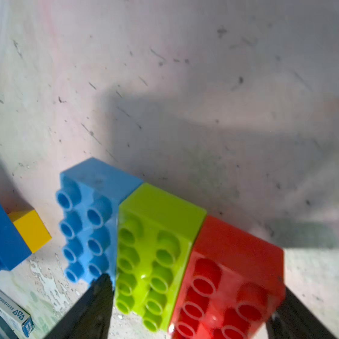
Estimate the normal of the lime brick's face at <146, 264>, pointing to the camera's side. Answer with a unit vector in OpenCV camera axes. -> (-0.41, 0.34, -0.84)
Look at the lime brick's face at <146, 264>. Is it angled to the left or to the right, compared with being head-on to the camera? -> Left.
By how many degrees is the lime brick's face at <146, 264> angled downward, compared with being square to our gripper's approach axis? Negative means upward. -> -7
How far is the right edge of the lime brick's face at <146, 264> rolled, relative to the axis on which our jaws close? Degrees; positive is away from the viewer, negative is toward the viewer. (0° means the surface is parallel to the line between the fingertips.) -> -21
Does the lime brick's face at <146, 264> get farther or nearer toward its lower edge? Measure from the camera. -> Farther.
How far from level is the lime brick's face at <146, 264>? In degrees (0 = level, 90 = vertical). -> 6°.
